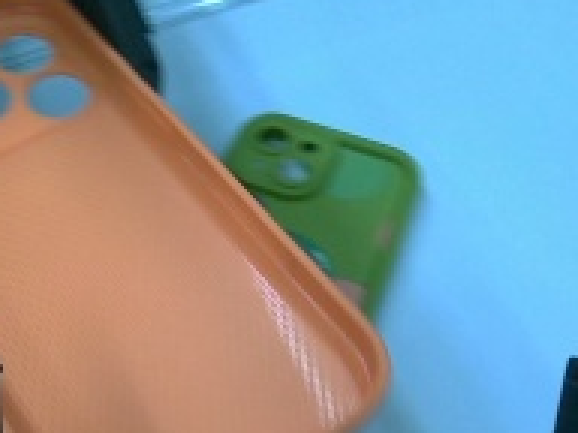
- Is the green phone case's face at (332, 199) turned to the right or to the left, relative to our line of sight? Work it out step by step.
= Normal (right, down, forward): x=0.10, y=-0.61, z=-0.79
Result: right
